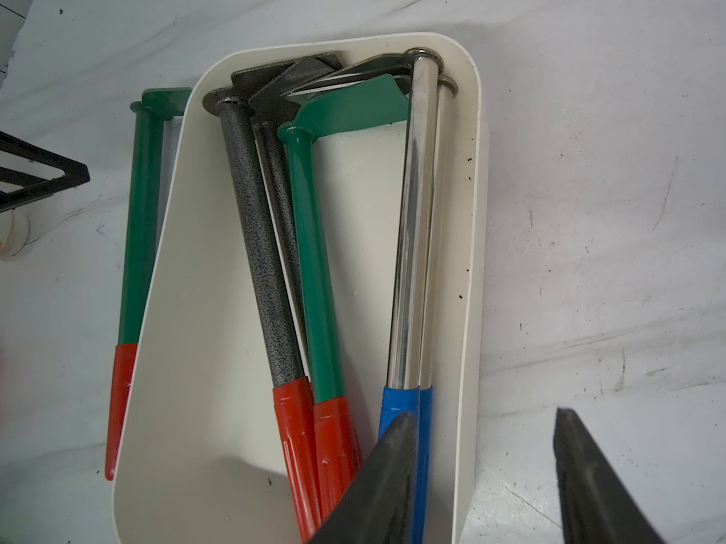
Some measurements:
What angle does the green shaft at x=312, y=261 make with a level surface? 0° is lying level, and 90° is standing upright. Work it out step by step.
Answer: Ends: upper x=294, y=123; lower x=331, y=399
Axis, lower to upper (right, down, forward): (-0.18, -0.95, 0.25)
Up: (-0.47, -0.11, -0.88)
Result: 2 degrees
